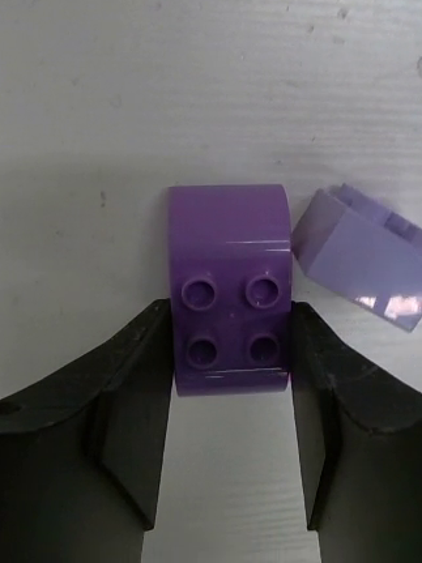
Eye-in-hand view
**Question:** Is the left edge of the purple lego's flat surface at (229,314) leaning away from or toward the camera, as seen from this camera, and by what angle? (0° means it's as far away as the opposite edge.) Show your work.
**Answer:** Normal (right, down, forward): [-0.01, 0.32, -0.95]
Result: 2° toward

